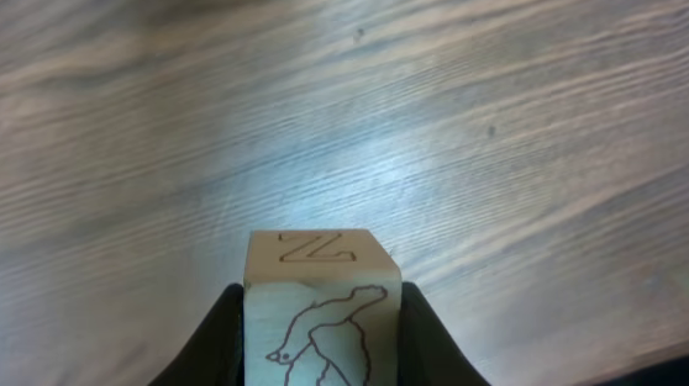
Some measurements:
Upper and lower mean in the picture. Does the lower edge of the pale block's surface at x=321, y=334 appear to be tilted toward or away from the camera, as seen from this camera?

away from the camera

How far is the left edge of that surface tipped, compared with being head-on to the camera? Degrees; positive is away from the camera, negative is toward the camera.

-5

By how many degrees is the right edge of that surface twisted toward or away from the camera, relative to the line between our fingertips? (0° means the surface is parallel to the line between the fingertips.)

3° away from the camera

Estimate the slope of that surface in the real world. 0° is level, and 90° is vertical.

21°

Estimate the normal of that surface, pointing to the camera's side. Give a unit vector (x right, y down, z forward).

x=0.13, y=0.21, z=-0.97

